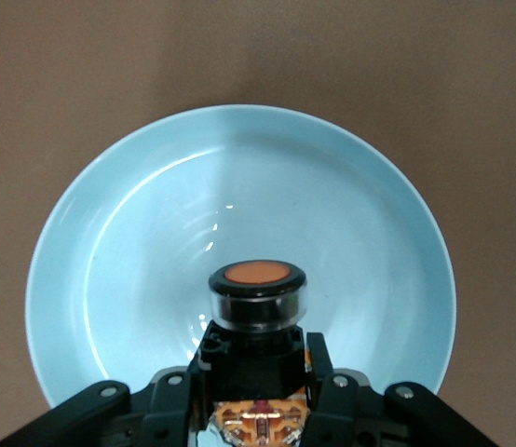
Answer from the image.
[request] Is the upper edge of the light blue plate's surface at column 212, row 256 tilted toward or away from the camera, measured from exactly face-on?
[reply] toward the camera
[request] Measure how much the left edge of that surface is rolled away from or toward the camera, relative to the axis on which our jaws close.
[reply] toward the camera by 3 deg
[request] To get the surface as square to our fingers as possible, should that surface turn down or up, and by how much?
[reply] turn it up by 5 deg
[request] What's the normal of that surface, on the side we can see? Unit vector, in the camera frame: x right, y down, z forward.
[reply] [-0.03, 0.16, -0.99]
